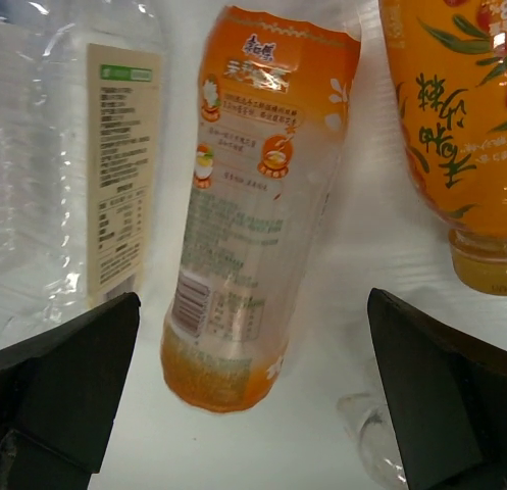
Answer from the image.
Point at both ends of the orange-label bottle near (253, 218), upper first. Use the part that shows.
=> (305, 15) and (204, 410)
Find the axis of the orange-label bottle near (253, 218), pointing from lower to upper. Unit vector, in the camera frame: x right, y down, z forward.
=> x=0.23, y=-0.87, z=-0.43
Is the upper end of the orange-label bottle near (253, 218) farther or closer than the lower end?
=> Closer.
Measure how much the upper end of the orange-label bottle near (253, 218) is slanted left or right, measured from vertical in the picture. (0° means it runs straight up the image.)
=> Right by 14 degrees.
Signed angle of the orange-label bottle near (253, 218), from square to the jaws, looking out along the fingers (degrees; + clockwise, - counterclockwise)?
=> 16
